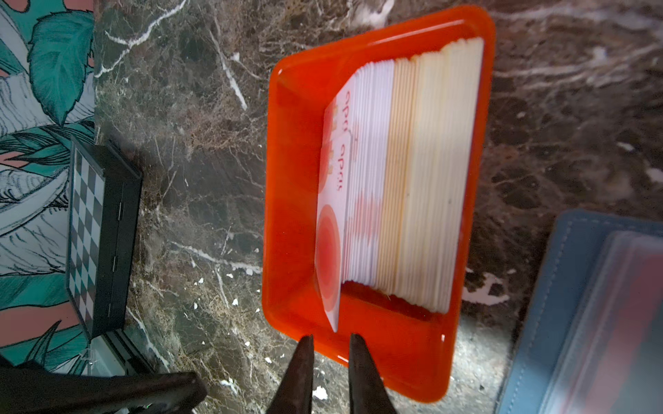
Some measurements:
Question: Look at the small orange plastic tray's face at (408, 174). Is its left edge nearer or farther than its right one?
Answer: Farther

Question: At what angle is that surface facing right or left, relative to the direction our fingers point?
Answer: 37 deg left

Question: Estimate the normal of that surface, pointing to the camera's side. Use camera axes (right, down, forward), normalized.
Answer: x=-0.55, y=0.02, z=-0.83

